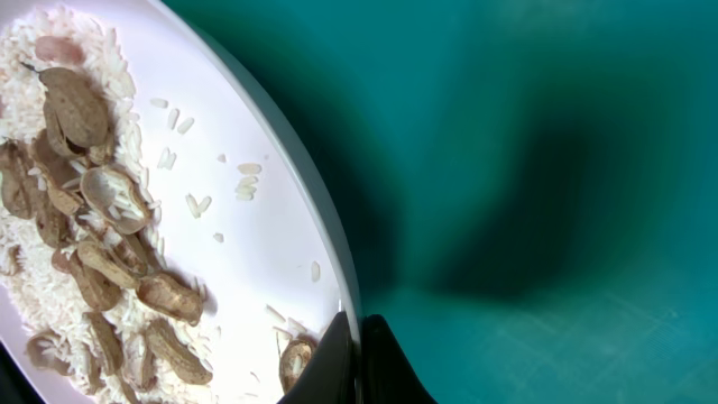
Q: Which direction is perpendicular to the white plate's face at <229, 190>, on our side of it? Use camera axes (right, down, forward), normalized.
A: [-0.35, 0.25, -0.90]
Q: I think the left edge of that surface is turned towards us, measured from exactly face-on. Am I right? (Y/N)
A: N
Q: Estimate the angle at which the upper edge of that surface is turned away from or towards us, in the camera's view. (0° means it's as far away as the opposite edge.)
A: 17 deg towards.
